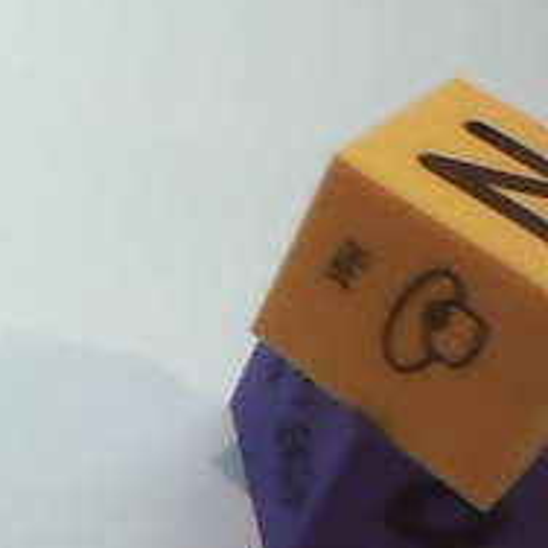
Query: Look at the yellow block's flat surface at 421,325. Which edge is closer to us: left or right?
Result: Right.
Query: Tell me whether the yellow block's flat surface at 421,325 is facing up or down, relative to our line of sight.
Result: Down.
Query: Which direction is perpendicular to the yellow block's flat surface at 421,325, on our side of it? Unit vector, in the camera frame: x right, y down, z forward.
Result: x=-0.49, y=0.38, z=-0.78
